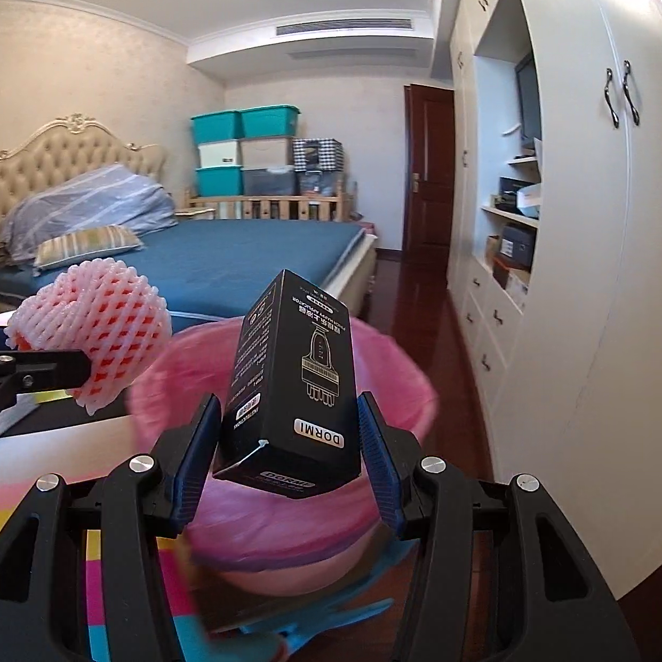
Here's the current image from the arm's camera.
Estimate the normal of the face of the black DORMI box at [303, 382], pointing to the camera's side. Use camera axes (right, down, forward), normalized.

(0.65, -0.54, -0.54)

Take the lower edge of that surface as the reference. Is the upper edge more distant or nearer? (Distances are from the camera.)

more distant

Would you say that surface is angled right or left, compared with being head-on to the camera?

right

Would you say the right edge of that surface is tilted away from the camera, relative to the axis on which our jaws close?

yep

